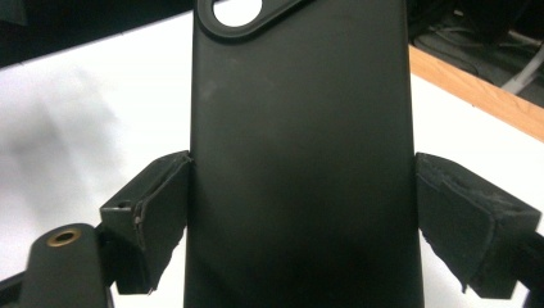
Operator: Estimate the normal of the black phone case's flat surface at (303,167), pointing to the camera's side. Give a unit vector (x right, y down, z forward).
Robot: (-0.09, -0.08, -0.99)
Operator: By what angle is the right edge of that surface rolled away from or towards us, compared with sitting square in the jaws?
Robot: towards us by 6°
